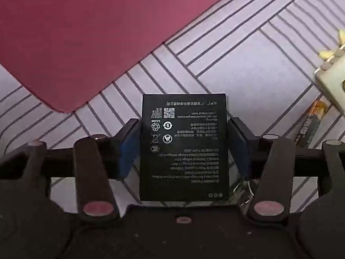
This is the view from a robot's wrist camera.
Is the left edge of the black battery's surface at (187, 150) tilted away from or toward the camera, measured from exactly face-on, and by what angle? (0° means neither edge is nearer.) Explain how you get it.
Normal (right, down, forward): x=-0.10, y=-0.20, z=-0.97
Result: 3° away from the camera
